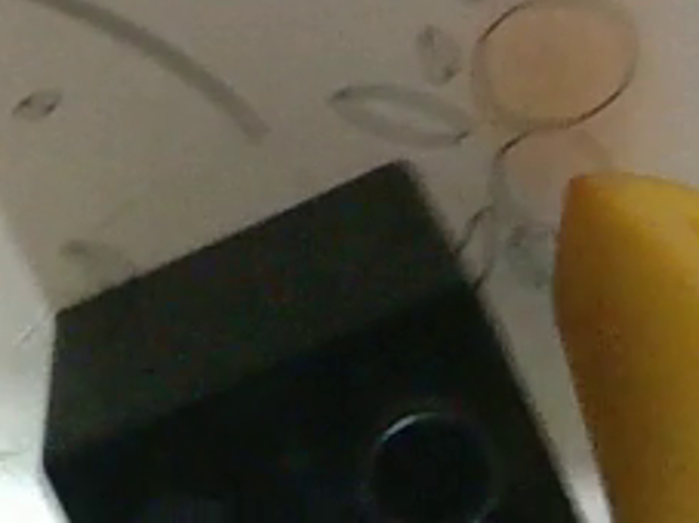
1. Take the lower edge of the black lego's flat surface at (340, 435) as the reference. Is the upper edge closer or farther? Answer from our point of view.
Closer.
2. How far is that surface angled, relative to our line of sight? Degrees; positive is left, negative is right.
-10
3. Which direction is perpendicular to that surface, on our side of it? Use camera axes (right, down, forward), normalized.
[0.17, 0.40, -0.90]
